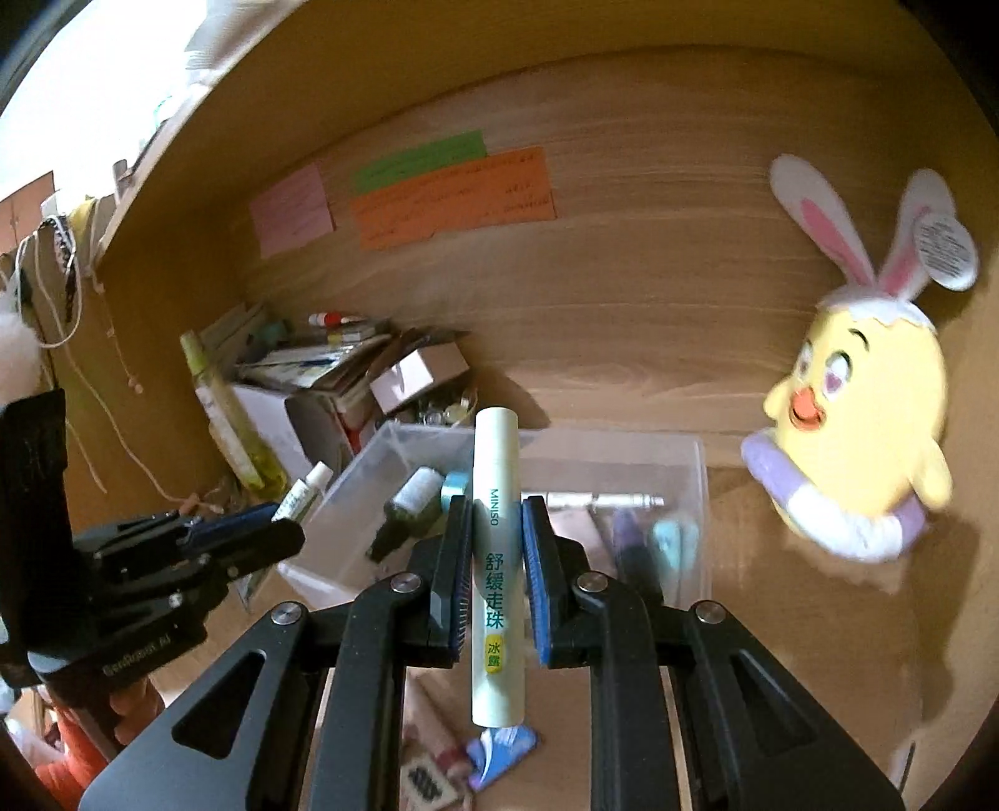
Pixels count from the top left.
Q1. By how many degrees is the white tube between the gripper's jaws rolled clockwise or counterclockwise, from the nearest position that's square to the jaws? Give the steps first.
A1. Ends: upper (499, 408); lower (495, 727)
Axis, lower to upper (right, down, forward): (0.01, -0.86, 0.51)
Fingers: (-0.02, -0.23, 0.97)
Result: 1 deg clockwise

